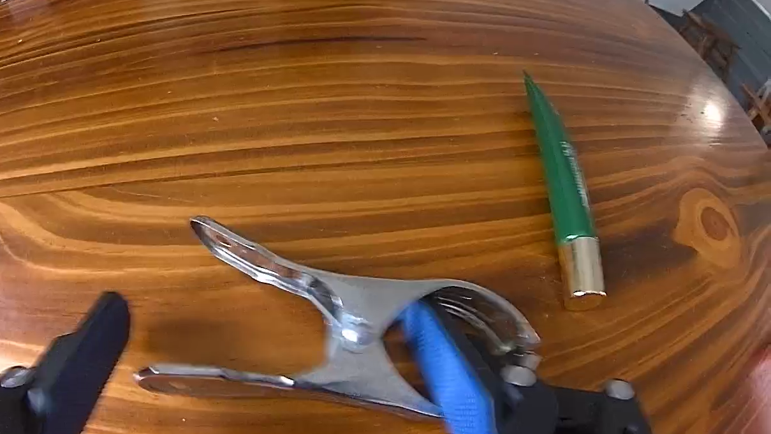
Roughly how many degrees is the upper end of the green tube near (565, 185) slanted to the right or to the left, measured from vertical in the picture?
14 degrees to the left
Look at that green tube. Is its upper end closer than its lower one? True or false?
False
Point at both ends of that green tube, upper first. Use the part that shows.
(529, 73) and (585, 300)
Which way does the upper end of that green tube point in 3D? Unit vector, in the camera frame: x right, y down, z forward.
[0.07, -0.83, 0.55]
